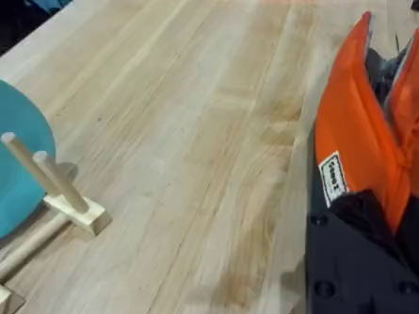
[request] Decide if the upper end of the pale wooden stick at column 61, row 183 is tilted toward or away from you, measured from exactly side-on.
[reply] toward me
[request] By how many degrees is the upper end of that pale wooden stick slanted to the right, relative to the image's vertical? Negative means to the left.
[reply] -39
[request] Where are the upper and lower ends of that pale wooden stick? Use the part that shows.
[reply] column 36, row 152 and column 85, row 212
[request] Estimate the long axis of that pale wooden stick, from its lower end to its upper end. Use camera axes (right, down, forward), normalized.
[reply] x=-0.13, y=-0.65, z=-0.75
